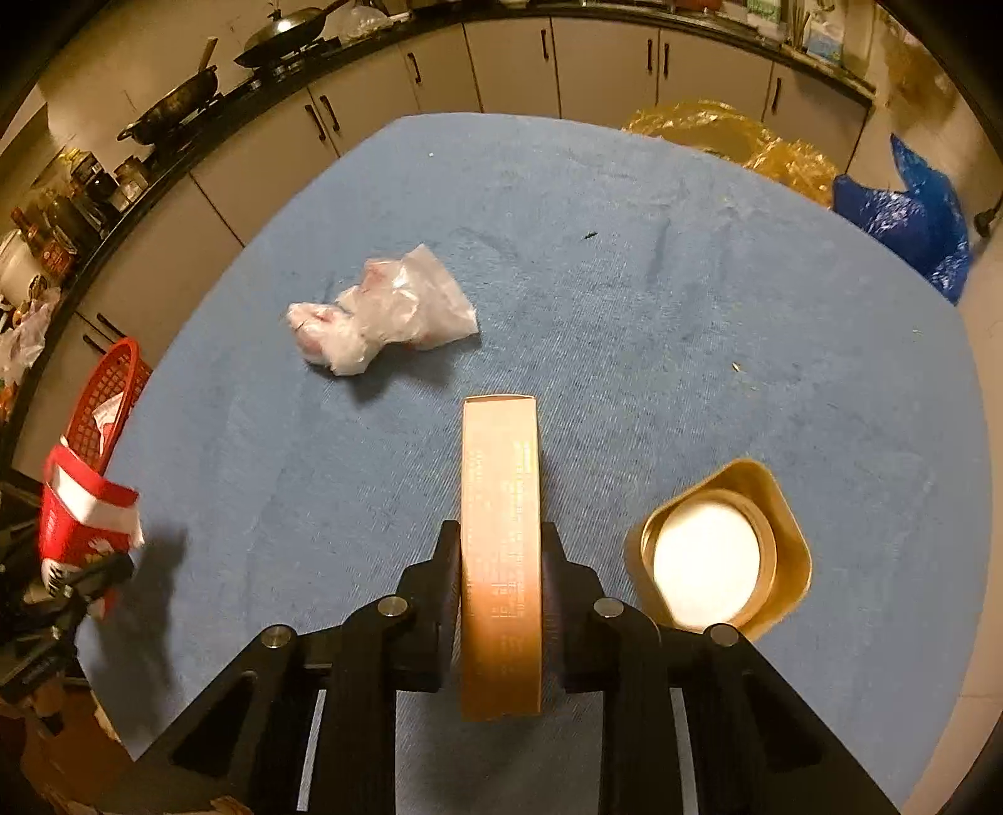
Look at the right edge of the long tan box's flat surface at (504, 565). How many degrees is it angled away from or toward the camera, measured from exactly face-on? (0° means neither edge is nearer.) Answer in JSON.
{"direction": "toward", "degrees": 3}
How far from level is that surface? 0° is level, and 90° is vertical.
4 deg.
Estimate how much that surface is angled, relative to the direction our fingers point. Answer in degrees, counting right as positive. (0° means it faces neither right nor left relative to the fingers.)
-5
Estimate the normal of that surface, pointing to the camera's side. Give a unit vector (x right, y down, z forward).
(-0.06, -0.40, -0.91)
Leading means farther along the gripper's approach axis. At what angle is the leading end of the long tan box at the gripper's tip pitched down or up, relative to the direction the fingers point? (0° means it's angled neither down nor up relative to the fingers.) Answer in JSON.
{"direction": "up", "degrees": 55}
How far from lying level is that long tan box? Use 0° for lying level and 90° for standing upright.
2 deg.
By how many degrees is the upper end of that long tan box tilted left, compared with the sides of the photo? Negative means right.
1
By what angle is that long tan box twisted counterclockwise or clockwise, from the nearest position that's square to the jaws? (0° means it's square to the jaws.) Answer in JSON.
{"direction": "counterclockwise", "degrees": 1}
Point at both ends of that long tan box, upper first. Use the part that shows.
(498, 395) and (504, 721)
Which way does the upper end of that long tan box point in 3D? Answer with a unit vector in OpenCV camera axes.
(-0.02, -0.91, 0.41)
